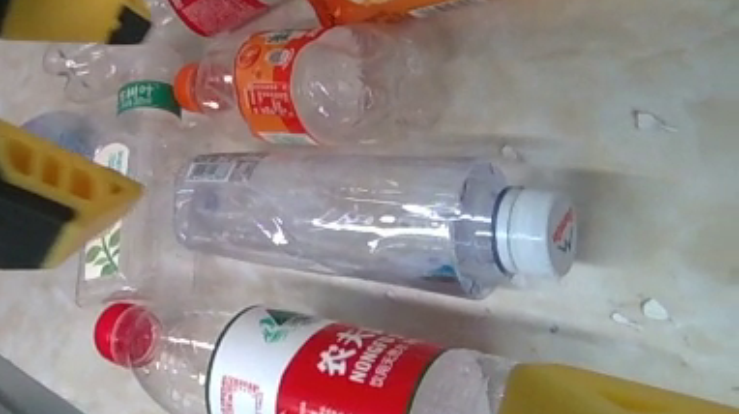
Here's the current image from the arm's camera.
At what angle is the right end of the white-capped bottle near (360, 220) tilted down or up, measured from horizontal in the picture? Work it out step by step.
Ends: right (574, 246); left (174, 197)
Result: 7 degrees down

